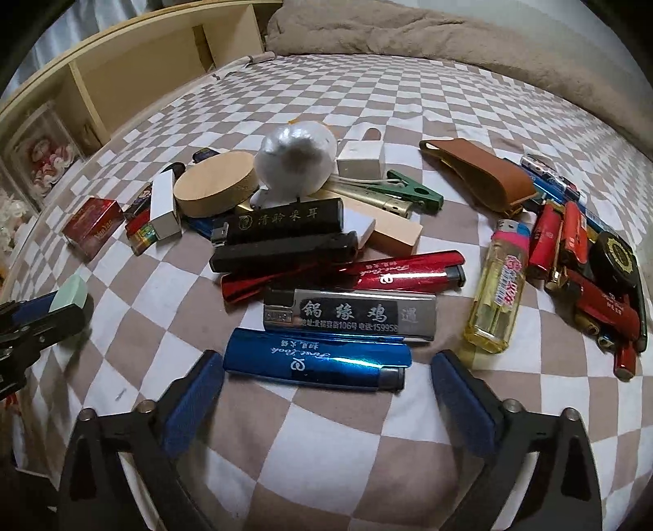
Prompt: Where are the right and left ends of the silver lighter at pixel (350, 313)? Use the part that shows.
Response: (436, 319) and (263, 305)

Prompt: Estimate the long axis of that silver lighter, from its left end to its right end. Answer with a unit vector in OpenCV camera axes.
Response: [0.99, 0.06, -0.14]

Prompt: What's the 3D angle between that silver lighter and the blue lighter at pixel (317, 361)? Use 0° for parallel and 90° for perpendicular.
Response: 3 deg

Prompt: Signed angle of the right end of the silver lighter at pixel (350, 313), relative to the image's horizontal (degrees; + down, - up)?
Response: 5

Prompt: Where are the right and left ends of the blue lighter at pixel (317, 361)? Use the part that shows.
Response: (410, 364) and (224, 350)

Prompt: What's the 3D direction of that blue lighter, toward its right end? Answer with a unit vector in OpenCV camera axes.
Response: [0.99, 0.02, -0.14]

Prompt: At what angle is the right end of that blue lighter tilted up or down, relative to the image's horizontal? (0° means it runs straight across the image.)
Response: 4 deg down

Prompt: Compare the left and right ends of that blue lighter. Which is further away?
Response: left

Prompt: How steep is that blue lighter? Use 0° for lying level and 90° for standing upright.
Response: 1 deg

